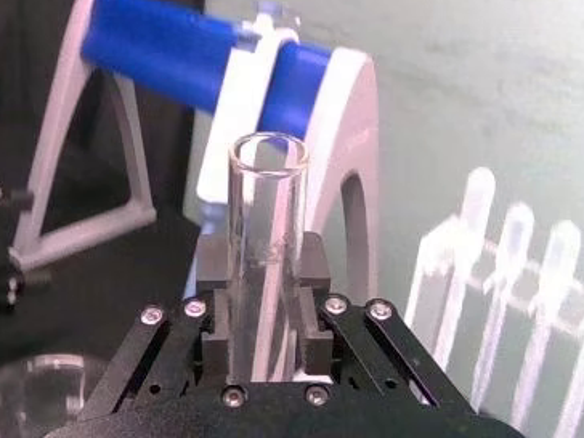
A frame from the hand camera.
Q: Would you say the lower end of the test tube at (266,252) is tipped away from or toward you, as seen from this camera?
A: away from me
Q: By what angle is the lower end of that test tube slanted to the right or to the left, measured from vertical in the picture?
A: 3° to the left
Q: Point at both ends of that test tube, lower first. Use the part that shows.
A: (260,384) and (272,133)
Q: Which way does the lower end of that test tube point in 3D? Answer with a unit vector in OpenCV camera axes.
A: x=-0.07, y=0.87, z=0.48
